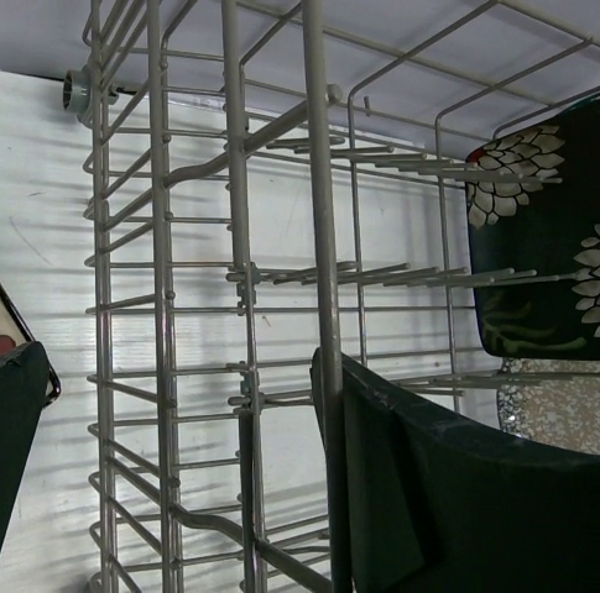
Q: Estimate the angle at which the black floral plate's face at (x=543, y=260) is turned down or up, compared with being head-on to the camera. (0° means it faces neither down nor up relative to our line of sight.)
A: 5 deg up
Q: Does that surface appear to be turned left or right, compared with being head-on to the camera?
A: left
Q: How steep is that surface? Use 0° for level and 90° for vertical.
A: 83 deg
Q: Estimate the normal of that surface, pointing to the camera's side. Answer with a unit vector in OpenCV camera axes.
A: x=-0.71, y=-0.04, z=-0.70
